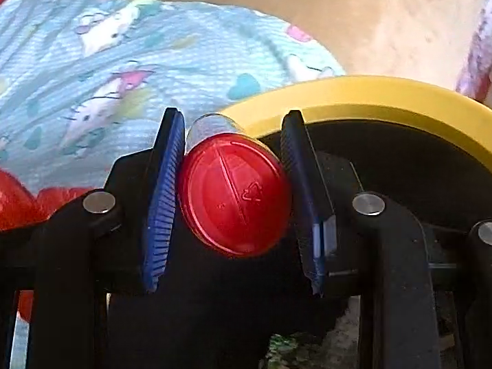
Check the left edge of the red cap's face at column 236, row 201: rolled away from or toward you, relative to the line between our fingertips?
toward
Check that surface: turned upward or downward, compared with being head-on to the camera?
down
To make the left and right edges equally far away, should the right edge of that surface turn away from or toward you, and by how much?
turn it toward me by 11°
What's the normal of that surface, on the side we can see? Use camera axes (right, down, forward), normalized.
[0.20, 0.15, -0.97]
